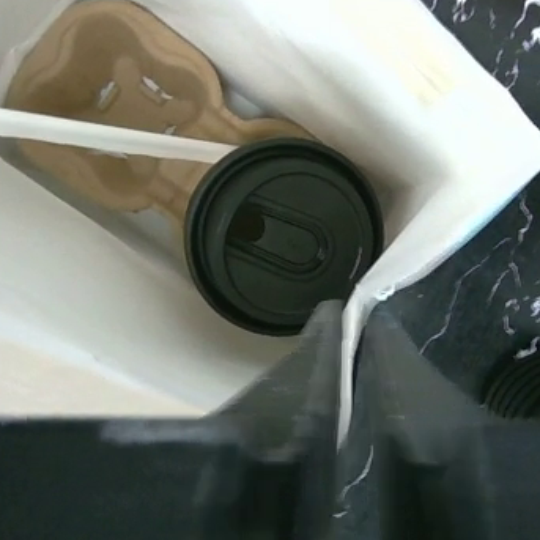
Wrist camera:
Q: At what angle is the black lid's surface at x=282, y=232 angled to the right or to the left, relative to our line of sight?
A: 3° left.
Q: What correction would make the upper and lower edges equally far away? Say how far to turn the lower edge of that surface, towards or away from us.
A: Turn it 3° towards us.
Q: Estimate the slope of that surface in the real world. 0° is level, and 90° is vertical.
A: 1°.
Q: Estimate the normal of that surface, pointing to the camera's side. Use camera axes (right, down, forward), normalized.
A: x=-0.07, y=0.12, z=-0.99
